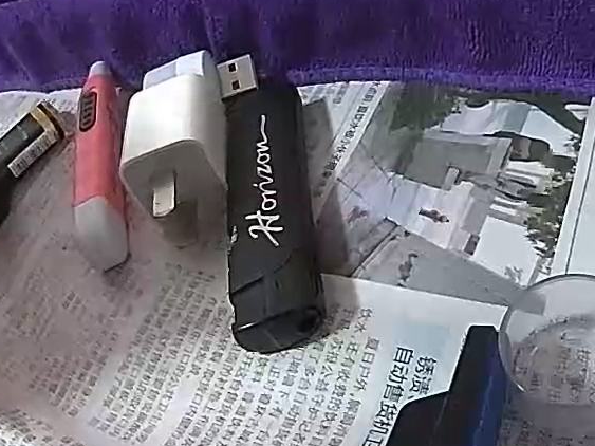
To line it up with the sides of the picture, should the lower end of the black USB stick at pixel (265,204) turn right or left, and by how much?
turn it left by 4°
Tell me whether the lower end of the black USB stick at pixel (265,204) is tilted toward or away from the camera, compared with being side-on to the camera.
toward
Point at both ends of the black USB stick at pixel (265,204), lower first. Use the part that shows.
(281,351) and (259,57)
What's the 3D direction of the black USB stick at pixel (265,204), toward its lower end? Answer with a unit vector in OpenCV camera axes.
[0.09, 0.74, -0.67]
